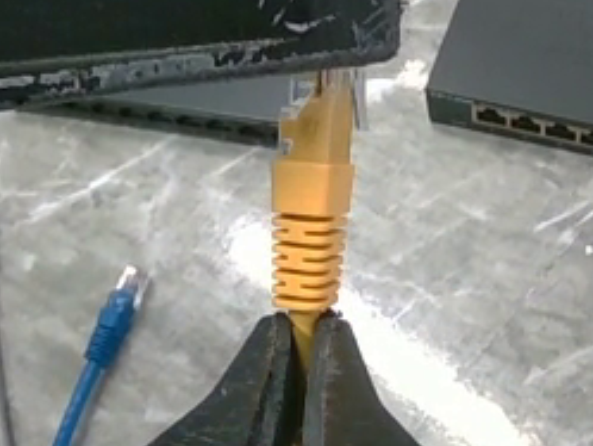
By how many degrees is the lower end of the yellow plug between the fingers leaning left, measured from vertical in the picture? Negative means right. 5
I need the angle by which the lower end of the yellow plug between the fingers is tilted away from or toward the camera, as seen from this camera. 5 degrees away.
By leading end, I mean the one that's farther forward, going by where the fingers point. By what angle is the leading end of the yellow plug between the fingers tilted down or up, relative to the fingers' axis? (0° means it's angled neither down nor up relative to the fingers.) 45 degrees up.
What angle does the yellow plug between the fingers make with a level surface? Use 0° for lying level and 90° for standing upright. 30 degrees.
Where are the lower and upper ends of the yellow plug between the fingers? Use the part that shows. x=295, y=367 and x=323, y=68
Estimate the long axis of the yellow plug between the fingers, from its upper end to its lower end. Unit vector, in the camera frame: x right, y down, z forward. [-0.09, 0.99, 0.10]
